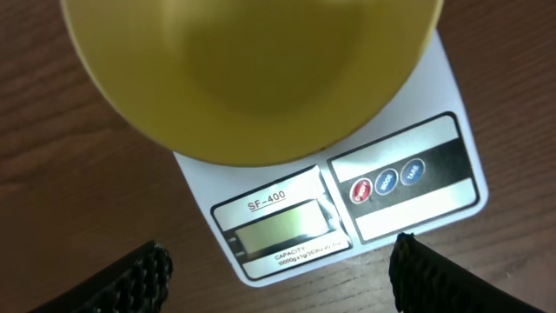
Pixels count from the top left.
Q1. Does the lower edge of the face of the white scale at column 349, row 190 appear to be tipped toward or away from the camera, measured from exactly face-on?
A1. Away

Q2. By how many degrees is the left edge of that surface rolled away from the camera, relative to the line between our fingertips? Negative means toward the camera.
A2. 4

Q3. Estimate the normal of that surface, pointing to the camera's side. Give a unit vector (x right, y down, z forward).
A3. x=-0.07, y=0.25, z=-0.97

